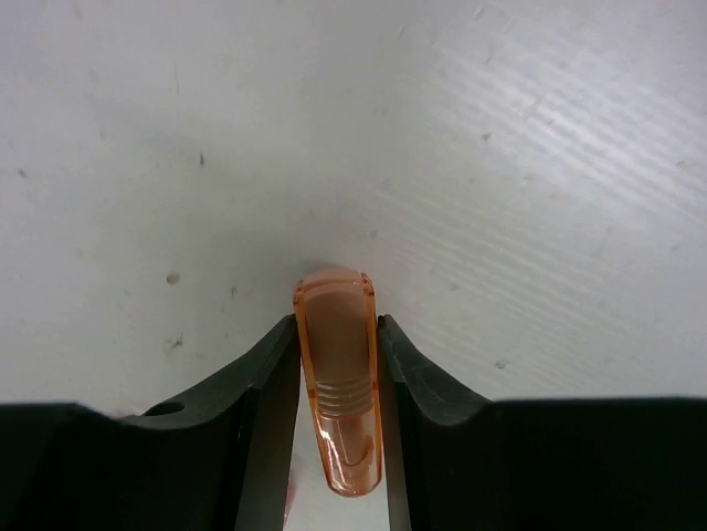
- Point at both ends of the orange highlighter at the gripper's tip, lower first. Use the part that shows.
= (356, 496) and (331, 269)
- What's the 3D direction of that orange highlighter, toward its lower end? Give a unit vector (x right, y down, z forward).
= [0.09, 0.96, 0.26]
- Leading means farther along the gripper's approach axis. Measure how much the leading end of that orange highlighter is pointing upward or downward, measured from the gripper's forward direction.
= 55° upward
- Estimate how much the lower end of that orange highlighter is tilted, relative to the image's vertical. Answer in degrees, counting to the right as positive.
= 6
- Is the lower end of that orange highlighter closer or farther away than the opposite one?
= Farther away
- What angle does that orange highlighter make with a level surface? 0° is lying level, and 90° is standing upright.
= 3°
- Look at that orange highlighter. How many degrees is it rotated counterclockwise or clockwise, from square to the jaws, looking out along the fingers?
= 5° counterclockwise
